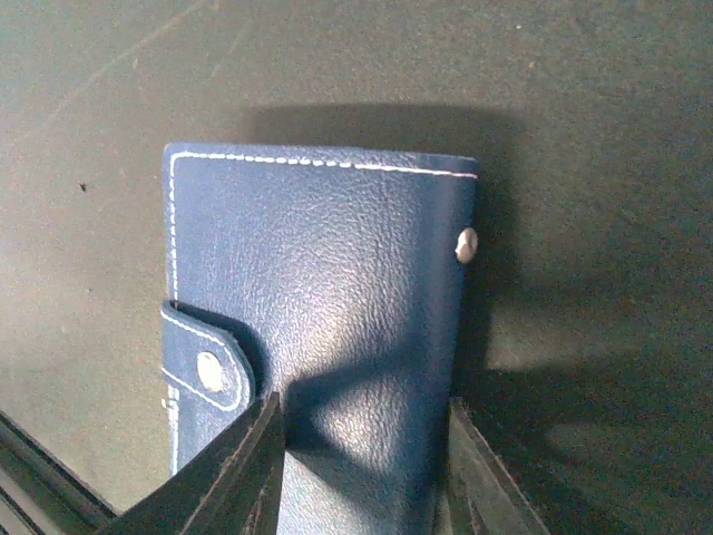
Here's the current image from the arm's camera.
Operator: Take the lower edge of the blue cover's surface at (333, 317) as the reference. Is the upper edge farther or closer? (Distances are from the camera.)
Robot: Closer
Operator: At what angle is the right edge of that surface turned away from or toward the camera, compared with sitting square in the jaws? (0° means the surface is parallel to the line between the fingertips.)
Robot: 29 degrees toward
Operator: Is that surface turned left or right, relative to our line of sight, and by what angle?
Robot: 34 degrees left
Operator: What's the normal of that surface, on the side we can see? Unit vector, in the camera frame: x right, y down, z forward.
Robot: (-0.50, 0.13, -0.85)
